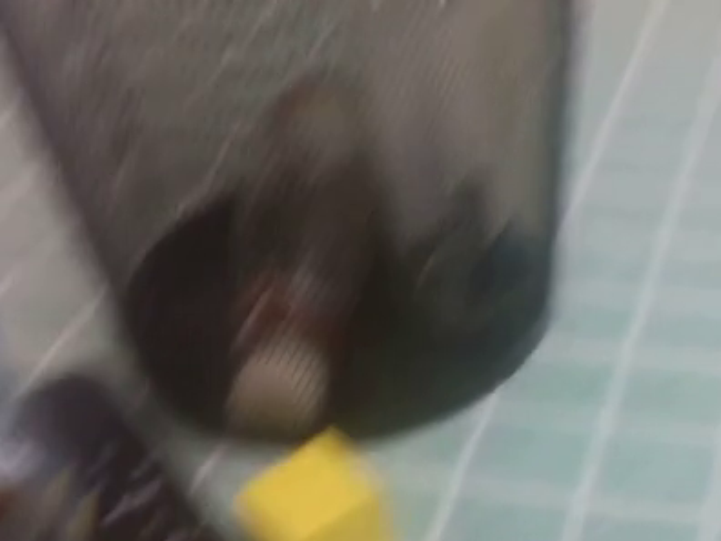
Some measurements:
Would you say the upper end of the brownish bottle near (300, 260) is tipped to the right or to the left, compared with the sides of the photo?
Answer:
to the right
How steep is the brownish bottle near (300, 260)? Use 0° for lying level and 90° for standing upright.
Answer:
71 degrees
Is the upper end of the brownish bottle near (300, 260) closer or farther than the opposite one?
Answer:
closer
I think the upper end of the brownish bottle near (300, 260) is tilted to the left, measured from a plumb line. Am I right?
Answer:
no
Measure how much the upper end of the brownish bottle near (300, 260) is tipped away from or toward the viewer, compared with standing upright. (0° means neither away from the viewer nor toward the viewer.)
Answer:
5 degrees toward the viewer
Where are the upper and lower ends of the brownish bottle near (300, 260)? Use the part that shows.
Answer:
(329, 75) and (271, 436)
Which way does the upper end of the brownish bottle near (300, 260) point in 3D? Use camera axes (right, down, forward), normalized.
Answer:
x=0.18, y=-0.78, z=-0.60
